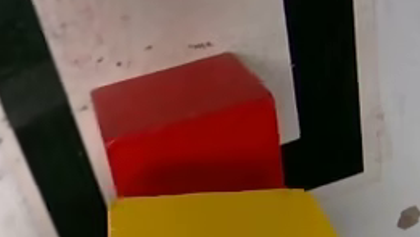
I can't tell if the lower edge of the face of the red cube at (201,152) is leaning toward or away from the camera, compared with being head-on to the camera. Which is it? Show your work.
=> Normal (right, down, forward): x=0.19, y=0.23, z=-0.95
Result: Away from the camera
